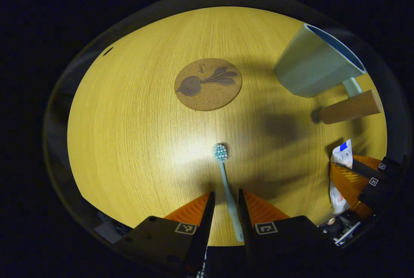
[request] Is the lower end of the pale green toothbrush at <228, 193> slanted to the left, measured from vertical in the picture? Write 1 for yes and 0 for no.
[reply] 0
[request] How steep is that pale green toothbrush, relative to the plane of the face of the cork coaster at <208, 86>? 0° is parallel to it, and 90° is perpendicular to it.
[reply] 2 degrees
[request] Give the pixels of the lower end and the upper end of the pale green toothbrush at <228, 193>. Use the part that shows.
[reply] <241, 241> and <217, 143>
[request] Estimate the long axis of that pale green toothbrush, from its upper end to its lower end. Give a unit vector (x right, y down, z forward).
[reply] (0.18, 0.98, -0.06)
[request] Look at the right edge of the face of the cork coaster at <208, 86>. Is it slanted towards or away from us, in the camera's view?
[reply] towards us
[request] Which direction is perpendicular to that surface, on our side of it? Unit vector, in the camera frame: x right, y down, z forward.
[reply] (-0.15, 0.00, -0.99)
